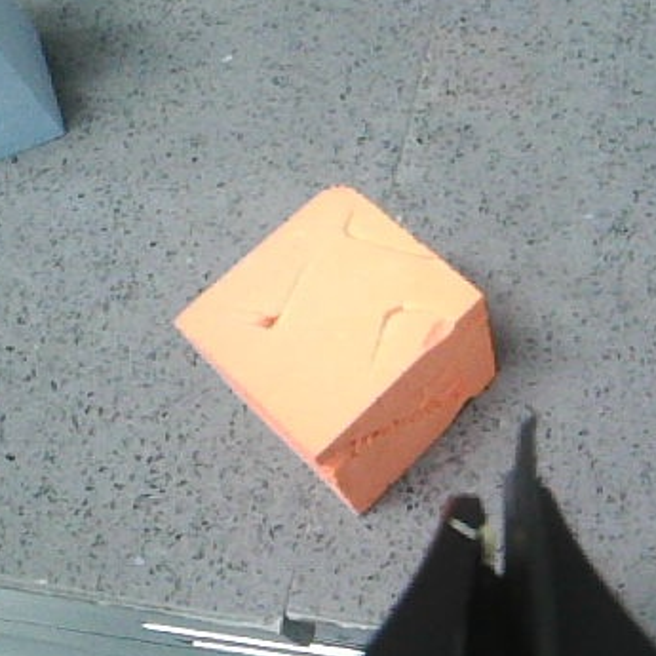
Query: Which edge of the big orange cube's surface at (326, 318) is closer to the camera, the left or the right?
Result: the right edge
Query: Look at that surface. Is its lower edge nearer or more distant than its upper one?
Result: nearer
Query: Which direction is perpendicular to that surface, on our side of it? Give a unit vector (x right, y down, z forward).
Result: [-0.22, -0.44, -0.87]
